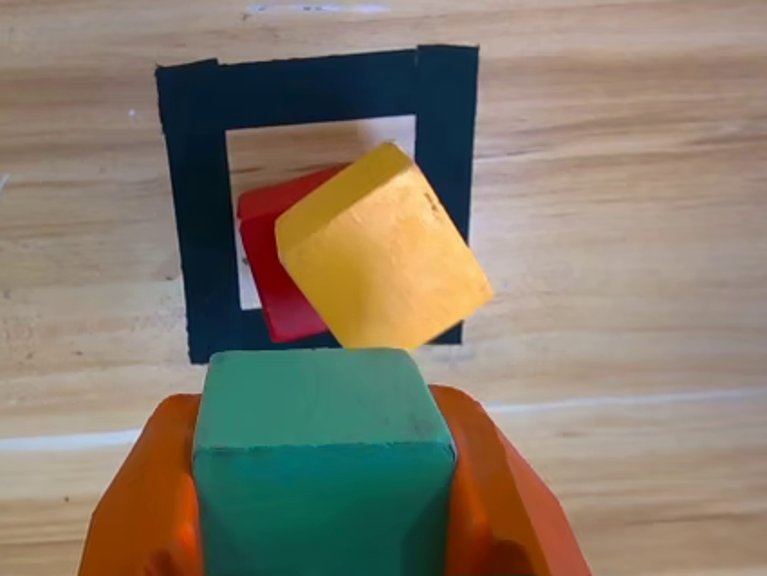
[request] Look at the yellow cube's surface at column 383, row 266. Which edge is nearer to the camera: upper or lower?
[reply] The upper edge.
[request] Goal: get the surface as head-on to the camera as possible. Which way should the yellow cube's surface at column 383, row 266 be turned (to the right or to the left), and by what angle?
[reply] Turn it to the left by 6°.
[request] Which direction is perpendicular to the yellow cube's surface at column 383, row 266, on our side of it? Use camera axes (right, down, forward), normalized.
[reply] [0.10, 0.34, -0.94]
